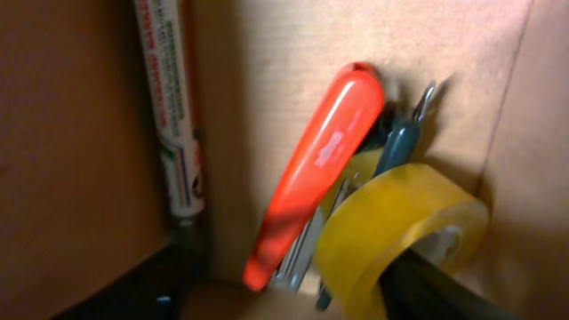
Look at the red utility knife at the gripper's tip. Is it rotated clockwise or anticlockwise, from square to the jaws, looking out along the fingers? clockwise
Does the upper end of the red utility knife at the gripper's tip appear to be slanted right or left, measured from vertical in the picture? right
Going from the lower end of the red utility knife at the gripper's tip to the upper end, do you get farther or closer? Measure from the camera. closer
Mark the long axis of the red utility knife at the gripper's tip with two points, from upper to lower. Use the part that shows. [370, 64] and [249, 287]
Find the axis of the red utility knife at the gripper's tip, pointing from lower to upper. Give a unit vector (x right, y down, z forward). [0.37, -0.79, -0.49]
